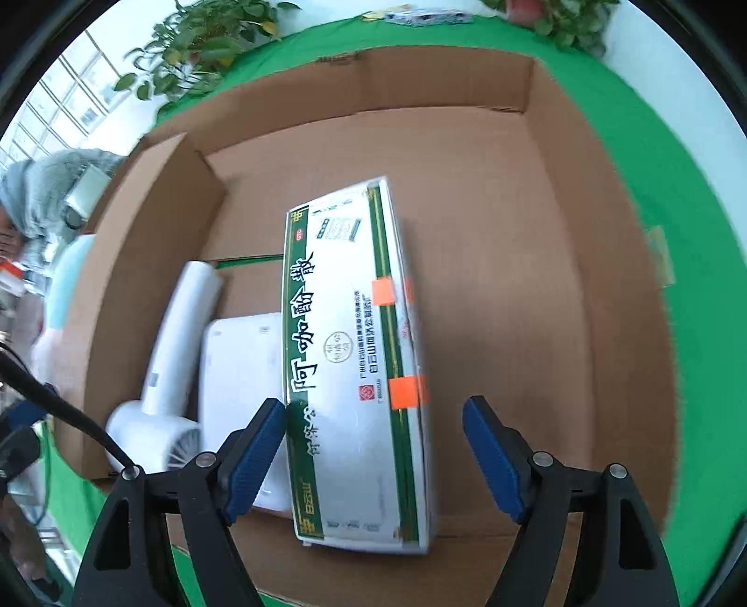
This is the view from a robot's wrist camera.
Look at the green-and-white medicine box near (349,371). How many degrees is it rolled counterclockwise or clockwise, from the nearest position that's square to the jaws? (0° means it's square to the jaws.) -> 6 degrees counterclockwise
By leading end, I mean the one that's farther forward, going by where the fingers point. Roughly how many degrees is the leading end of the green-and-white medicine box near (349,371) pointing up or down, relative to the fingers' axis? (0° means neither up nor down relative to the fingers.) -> 56 degrees up
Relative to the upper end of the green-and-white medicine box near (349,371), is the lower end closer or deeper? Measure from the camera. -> closer
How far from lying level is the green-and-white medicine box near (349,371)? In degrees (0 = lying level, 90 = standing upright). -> 1 degree
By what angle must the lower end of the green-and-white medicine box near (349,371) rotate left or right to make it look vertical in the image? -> turn it 3 degrees left
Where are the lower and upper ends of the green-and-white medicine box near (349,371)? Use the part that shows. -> (365,561) and (342,177)
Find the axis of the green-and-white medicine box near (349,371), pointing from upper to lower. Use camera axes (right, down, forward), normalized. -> x=0.08, y=0.92, z=-0.40
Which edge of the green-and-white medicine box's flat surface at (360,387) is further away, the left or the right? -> left
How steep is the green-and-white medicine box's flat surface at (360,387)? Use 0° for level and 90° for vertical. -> 7 degrees
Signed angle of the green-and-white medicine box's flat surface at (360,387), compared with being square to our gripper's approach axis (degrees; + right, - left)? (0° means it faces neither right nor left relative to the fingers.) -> -21
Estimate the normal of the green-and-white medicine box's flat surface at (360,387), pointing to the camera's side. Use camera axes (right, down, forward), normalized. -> x=-0.31, y=-0.36, z=-0.88
